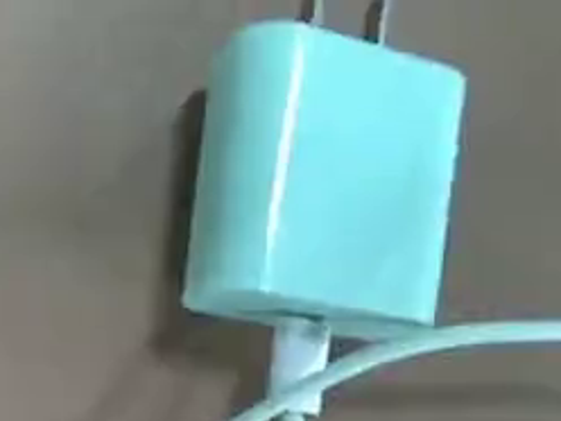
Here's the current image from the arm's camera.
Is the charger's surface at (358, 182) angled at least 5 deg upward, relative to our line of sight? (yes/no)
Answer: Yes.
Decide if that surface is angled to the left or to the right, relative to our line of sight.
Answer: To the right.
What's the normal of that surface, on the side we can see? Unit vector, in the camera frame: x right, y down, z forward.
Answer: x=0.35, y=-0.21, z=-0.91
